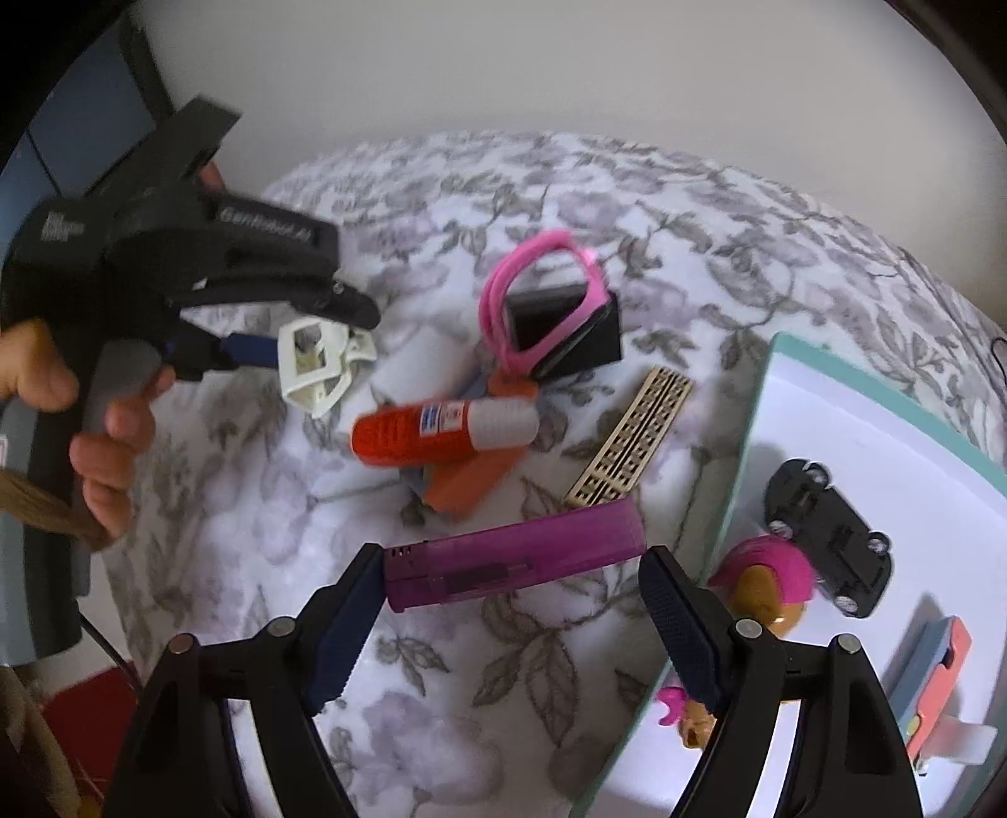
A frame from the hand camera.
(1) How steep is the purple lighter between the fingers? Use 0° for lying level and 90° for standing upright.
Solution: 9 degrees
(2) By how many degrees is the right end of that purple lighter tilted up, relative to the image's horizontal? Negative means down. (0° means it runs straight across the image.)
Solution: 13
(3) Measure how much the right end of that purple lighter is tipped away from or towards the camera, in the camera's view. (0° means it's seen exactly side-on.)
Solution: 3 degrees away from the camera
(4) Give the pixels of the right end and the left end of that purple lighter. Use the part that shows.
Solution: (642, 524) and (384, 583)
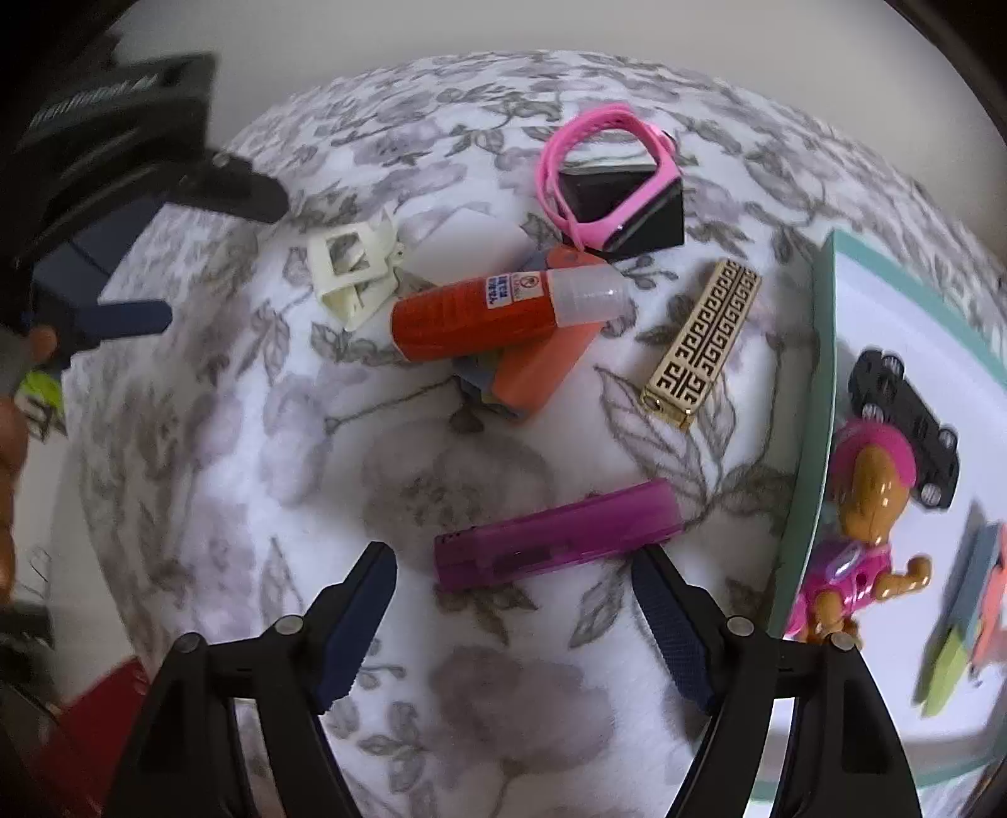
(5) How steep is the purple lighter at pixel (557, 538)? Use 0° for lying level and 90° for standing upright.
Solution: 1 degree
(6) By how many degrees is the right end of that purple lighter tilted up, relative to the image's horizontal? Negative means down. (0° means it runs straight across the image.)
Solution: 16
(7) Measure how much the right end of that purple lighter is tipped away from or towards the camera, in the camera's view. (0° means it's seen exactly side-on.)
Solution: 3 degrees towards the camera
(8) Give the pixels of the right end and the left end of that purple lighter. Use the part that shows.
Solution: (676, 501) and (436, 568)
